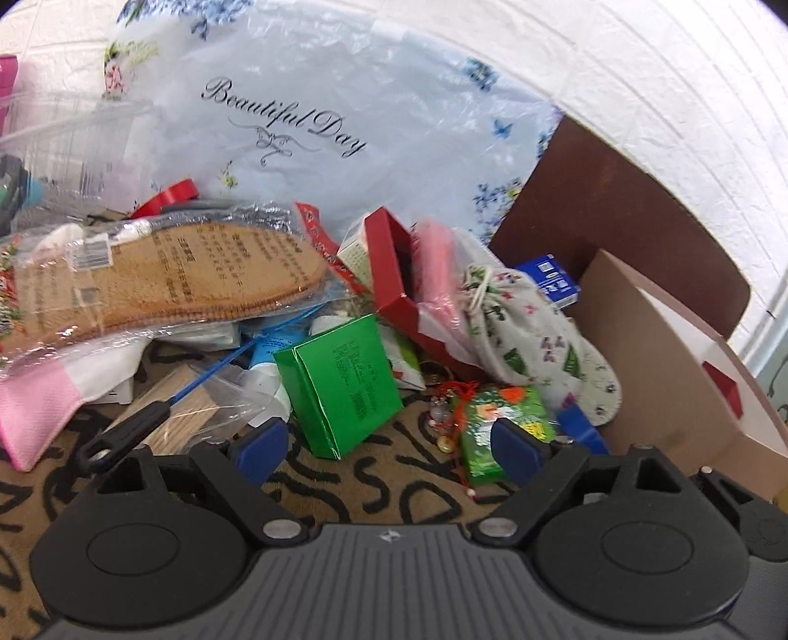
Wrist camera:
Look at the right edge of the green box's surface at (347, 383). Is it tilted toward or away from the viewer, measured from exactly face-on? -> Away.
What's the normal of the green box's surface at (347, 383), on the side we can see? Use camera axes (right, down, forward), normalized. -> (0.77, -0.18, -0.62)
